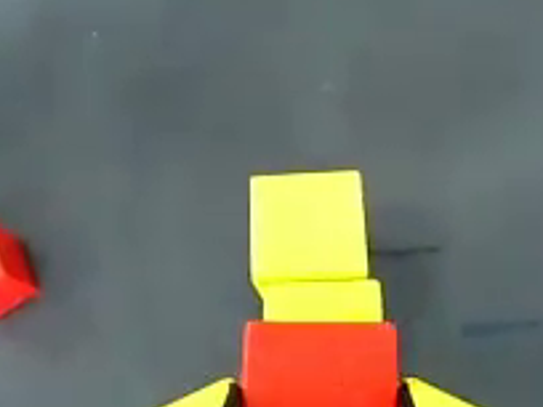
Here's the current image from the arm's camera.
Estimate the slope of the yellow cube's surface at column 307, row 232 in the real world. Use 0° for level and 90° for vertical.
1°
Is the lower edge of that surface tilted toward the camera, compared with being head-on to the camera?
yep
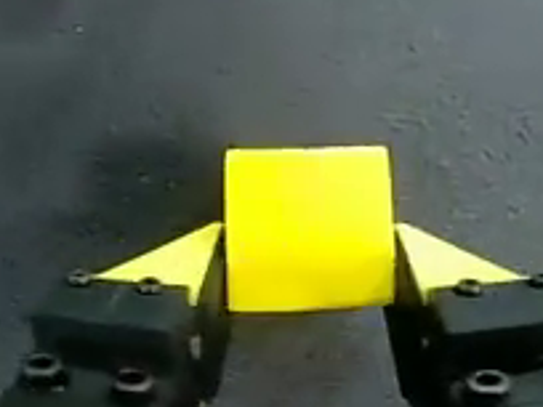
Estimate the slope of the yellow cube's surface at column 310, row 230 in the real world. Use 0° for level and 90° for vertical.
9°
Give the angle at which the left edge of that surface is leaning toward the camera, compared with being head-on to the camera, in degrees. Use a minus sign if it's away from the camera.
4
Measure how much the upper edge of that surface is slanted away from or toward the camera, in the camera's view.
2° toward the camera
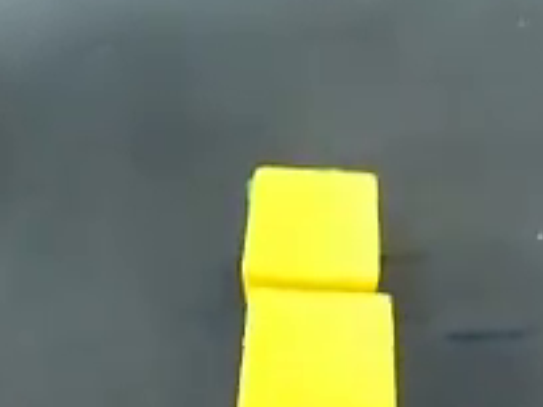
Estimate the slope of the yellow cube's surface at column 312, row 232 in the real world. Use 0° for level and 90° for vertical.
2°
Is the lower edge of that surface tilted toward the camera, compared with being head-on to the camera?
yep
